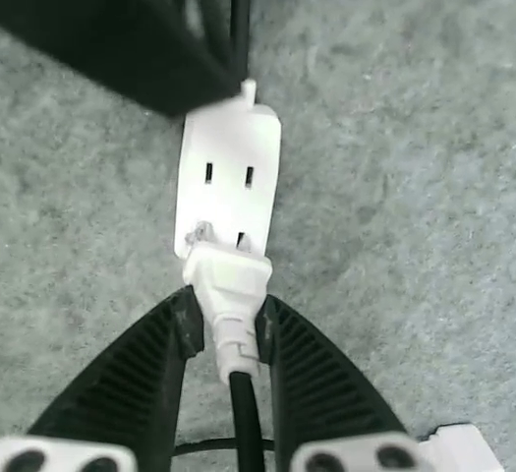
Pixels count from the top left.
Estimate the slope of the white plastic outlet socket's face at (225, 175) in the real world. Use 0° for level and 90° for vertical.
4 degrees
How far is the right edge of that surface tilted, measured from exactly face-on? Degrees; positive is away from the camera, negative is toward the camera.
2
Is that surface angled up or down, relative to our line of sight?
Down
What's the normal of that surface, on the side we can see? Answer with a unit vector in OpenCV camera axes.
(0.10, 0.40, -0.91)
